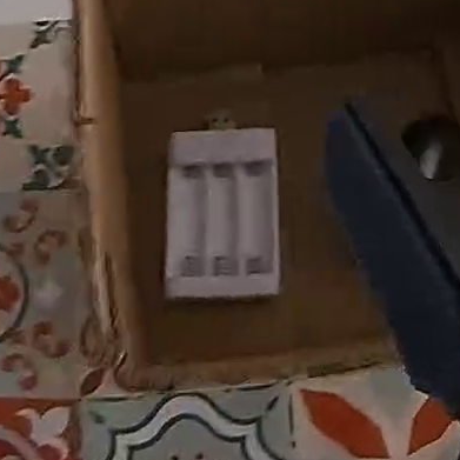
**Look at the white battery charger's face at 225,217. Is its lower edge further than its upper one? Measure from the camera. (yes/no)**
No.

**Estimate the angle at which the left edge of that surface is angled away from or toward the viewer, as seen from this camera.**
3° toward the viewer.

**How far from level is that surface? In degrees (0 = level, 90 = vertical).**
1°.

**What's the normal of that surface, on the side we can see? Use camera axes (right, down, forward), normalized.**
[0.05, -0.19, -0.98]

